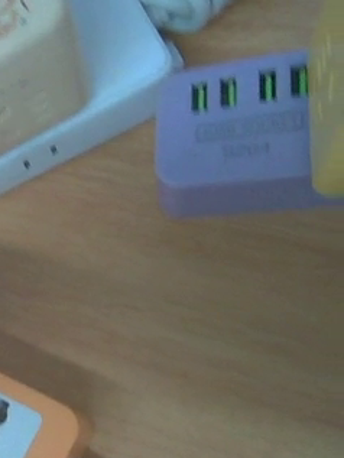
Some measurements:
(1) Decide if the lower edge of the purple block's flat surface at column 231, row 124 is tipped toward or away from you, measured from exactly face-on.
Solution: toward
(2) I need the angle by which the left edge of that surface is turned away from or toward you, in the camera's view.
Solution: away by 1°
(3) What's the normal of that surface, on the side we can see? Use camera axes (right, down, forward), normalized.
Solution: (-0.07, -0.37, -0.93)
